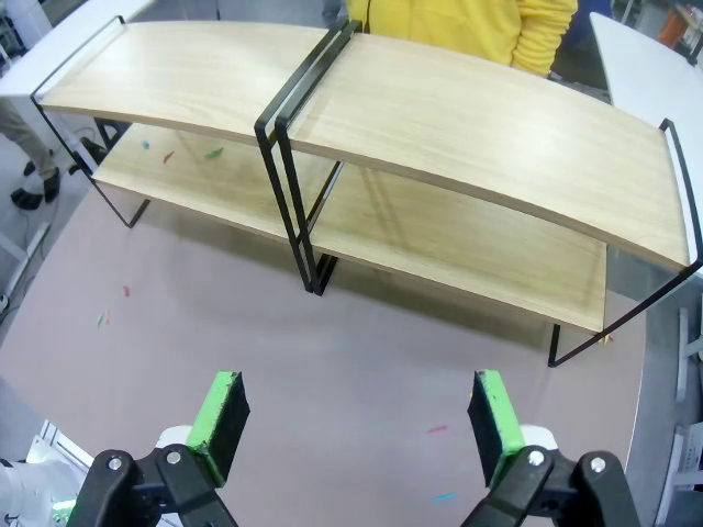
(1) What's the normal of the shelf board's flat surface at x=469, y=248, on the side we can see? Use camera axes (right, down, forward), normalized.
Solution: (-0.02, -0.46, -0.89)
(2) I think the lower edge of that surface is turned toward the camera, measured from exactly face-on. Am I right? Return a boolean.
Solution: True
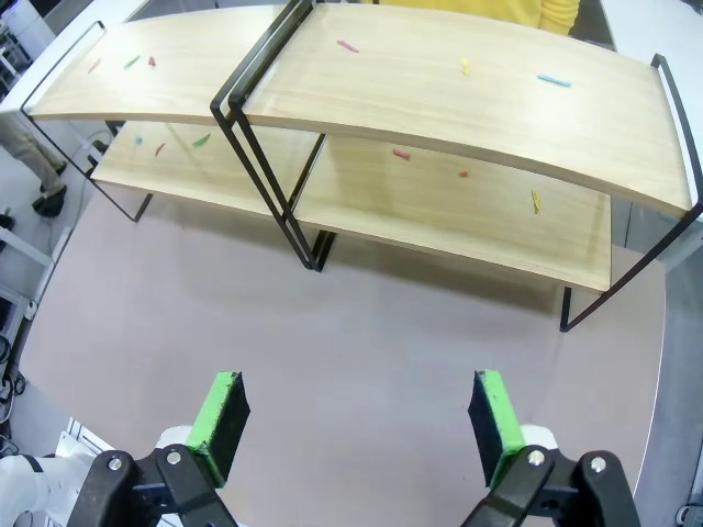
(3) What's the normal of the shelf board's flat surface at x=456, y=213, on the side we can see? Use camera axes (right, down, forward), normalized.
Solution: (-0.14, -0.41, -0.90)
